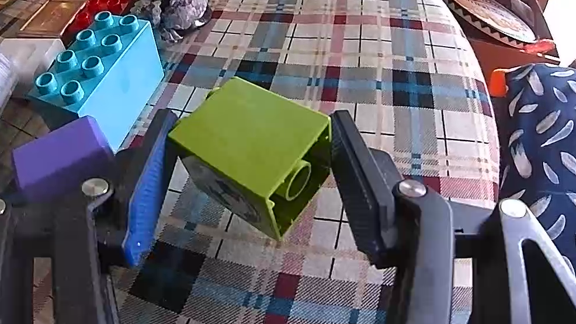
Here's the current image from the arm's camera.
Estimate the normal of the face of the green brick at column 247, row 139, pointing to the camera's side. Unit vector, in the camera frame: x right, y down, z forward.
[-0.09, -0.53, -0.84]
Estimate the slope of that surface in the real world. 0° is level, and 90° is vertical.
4 deg
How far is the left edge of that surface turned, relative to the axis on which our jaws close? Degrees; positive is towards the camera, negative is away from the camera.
-9
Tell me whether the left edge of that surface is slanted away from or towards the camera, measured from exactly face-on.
away from the camera
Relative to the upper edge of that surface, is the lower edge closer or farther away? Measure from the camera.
closer
